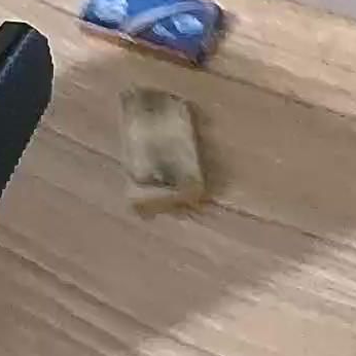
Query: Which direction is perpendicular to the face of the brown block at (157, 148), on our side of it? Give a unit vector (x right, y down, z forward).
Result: (-0.08, -0.41, -0.91)
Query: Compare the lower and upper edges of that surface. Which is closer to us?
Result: lower
